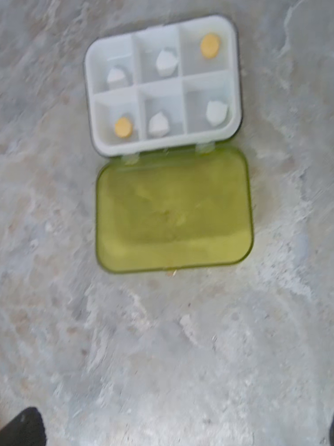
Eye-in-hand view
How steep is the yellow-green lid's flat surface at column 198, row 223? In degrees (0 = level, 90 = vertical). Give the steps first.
Normal (right, down, forward): [-0.13, 0.02, -0.99]
Up: [-0.19, -0.03, -0.98]
Result: 5°
